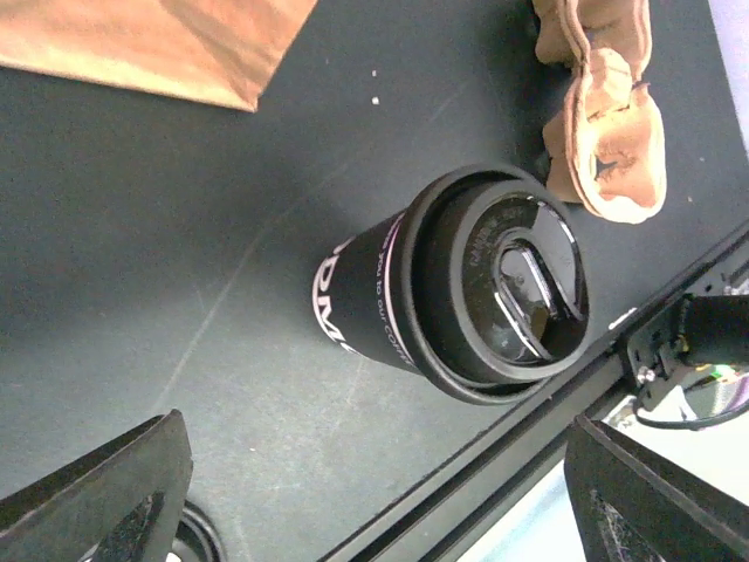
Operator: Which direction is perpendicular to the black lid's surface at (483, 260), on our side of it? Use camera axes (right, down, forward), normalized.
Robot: [0.47, -0.09, -0.88]
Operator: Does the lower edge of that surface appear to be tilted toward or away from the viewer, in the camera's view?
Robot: Toward
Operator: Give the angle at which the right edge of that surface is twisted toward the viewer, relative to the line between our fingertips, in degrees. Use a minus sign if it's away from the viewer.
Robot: -29
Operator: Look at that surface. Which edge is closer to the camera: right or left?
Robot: Left
